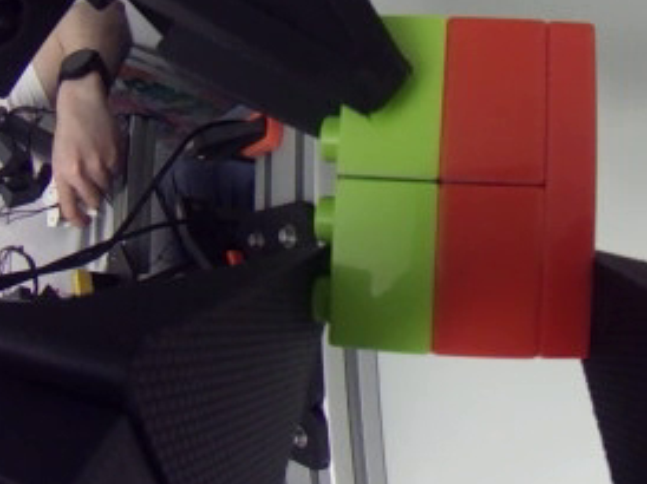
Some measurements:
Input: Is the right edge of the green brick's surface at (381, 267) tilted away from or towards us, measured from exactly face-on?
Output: Towards us
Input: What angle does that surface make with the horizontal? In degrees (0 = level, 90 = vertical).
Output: 39 degrees
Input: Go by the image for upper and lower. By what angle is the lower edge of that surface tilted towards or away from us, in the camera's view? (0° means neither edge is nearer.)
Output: 5 degrees away from us
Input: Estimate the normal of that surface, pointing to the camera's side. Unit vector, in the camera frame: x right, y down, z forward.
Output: [-0.29, 0.03, -0.96]
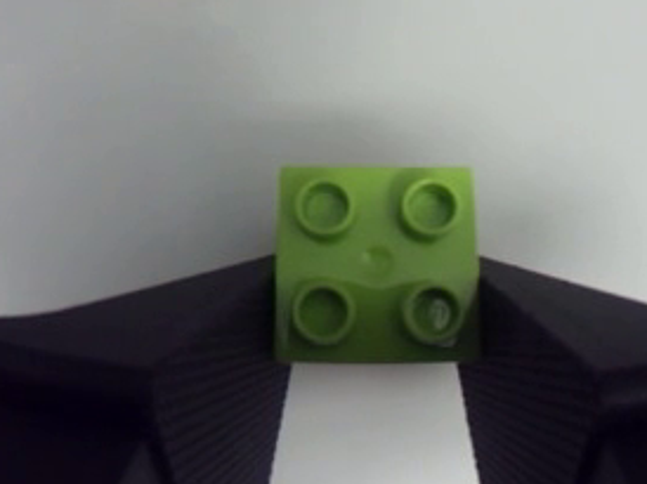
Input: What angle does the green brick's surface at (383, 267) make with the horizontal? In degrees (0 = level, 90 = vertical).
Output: 2 degrees
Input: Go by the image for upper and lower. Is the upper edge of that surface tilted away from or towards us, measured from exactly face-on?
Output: Away from us
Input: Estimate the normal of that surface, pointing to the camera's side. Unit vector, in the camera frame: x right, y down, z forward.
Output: [-0.04, -0.19, -0.98]
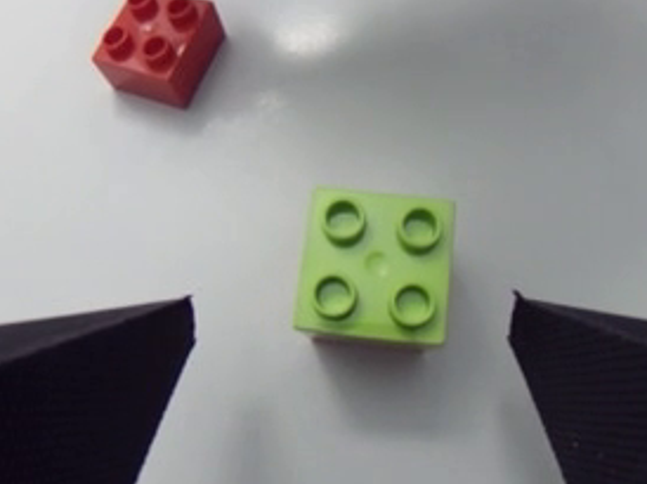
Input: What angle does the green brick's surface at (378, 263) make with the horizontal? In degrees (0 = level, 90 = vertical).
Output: 0 degrees
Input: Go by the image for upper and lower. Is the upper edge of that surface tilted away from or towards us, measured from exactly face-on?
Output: Away from us
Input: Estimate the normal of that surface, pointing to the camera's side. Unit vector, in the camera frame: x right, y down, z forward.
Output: [-0.07, -0.23, -0.97]
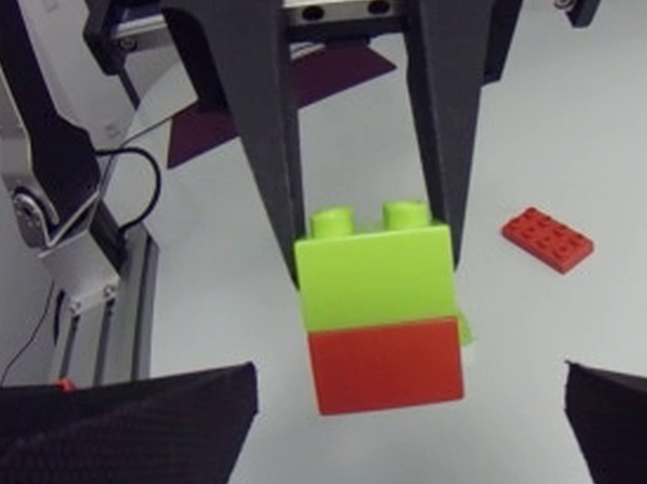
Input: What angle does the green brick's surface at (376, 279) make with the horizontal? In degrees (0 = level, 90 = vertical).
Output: 54 degrees
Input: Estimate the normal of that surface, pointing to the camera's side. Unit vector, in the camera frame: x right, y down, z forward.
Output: [-0.11, 0.01, -0.99]
